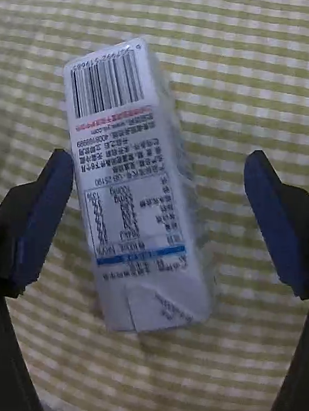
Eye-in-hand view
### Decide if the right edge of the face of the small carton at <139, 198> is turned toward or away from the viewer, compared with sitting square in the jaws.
Toward

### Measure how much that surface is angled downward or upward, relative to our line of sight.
1 degree down

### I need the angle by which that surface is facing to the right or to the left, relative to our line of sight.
17 degrees left

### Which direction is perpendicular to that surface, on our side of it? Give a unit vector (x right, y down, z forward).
x=-0.24, y=0.03, z=-0.97

